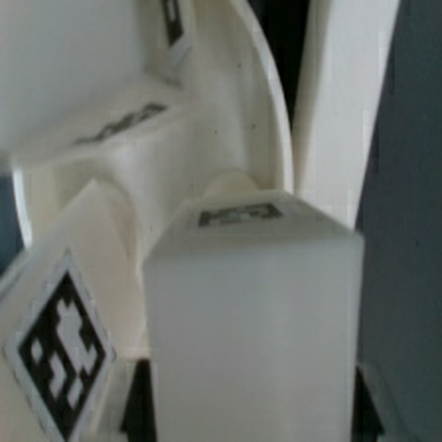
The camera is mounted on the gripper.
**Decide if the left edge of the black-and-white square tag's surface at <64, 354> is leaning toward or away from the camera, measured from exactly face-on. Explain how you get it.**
Normal (right, down, forward): x=0.81, y=-0.34, z=-0.47
Result: Toward the camera.

